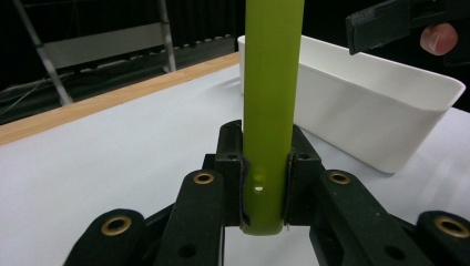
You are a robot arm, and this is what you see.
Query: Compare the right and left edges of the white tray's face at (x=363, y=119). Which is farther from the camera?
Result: Left.
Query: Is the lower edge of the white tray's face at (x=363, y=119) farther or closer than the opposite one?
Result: Farther.
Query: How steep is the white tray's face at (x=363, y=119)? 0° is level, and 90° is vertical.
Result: 87 degrees.
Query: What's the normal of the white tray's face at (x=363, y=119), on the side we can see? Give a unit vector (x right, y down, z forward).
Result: (-0.75, 0.45, -0.49)
